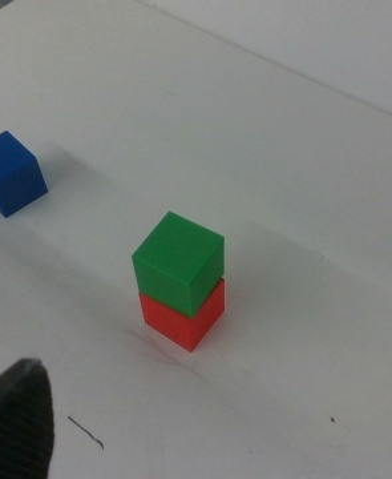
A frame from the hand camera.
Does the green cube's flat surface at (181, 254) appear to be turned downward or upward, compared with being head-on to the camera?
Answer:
Upward.
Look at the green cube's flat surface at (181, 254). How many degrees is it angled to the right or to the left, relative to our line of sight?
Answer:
4° to the left.
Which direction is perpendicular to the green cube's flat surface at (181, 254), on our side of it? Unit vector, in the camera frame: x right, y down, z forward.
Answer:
[-0.04, -0.55, -0.83]
